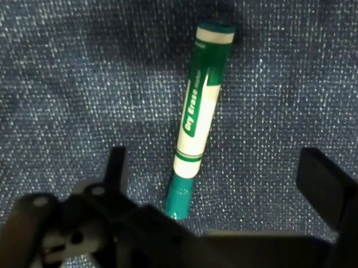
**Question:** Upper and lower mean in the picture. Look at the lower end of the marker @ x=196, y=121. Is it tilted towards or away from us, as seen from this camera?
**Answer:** Away from us.

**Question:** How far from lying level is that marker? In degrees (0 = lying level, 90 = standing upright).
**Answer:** 3 deg.

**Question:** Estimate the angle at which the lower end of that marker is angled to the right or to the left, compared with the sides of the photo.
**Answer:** 12 deg to the left.

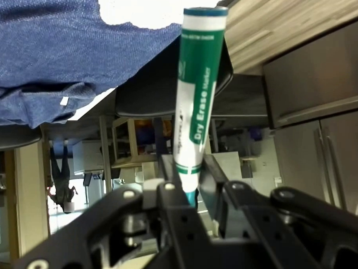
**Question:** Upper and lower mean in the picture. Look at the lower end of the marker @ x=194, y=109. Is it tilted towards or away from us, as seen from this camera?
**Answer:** Away from us.

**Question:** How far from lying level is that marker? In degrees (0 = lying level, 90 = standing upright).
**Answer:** 50 deg.

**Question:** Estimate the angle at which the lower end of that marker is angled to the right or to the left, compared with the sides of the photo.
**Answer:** 6 deg to the left.

